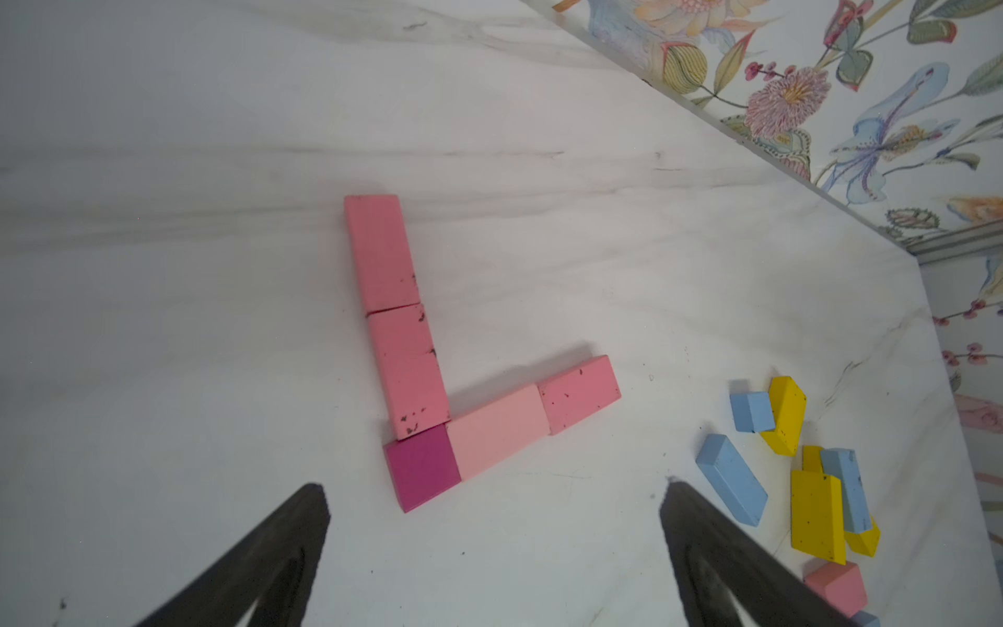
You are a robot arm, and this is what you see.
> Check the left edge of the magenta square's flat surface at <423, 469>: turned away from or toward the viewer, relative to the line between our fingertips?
toward
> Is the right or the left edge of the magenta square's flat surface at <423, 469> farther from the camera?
right
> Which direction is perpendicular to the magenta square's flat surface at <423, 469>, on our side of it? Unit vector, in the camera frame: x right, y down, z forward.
[0.46, -0.21, -0.86]
